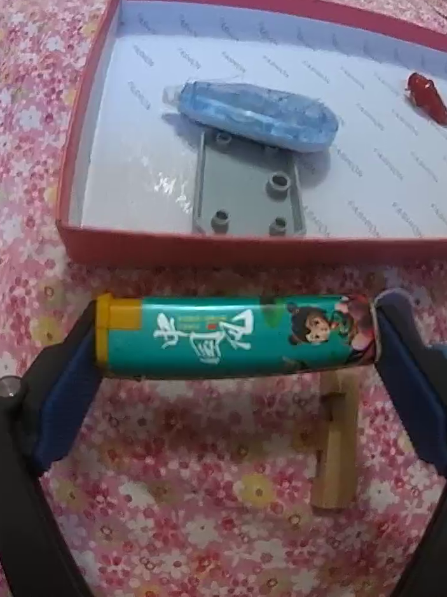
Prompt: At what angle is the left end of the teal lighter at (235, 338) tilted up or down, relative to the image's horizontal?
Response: 2 degrees down

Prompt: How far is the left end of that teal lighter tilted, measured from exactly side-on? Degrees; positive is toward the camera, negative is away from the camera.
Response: 9

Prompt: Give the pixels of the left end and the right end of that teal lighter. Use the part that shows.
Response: (95, 337) and (376, 328)

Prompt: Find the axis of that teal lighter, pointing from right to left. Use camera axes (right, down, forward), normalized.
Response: (-0.99, 0.01, -0.12)

